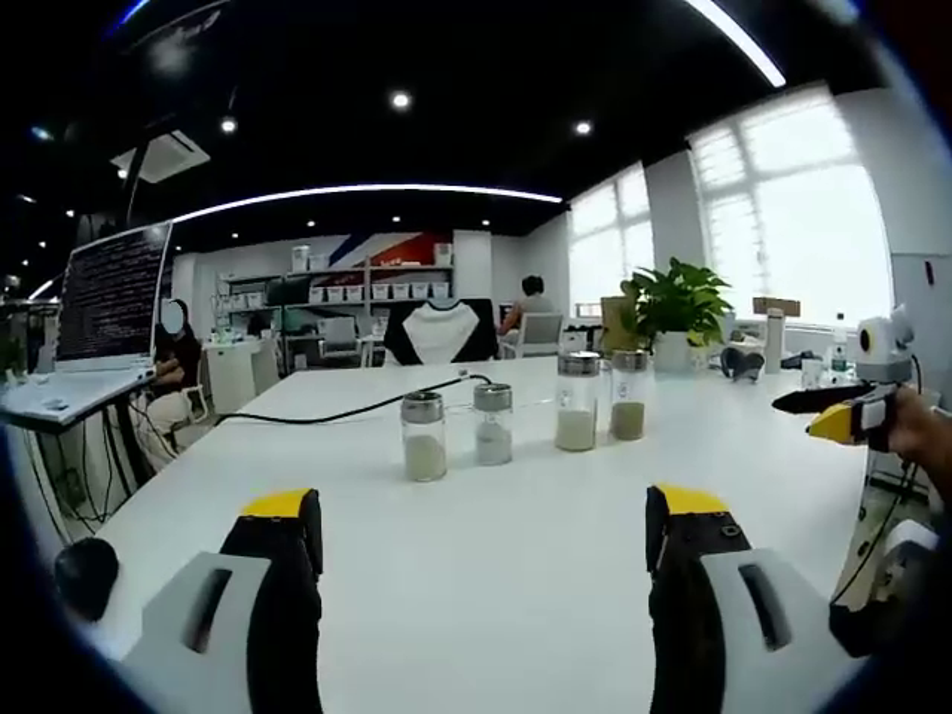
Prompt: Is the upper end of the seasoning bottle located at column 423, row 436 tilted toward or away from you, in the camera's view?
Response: toward me

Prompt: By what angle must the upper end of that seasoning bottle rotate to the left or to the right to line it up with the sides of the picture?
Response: turn it 4° to the right

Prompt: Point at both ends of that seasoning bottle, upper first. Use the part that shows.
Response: column 421, row 391 and column 427, row 481

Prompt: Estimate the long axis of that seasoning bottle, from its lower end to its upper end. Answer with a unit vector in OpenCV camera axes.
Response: x=0.00, y=-0.99, z=-0.13

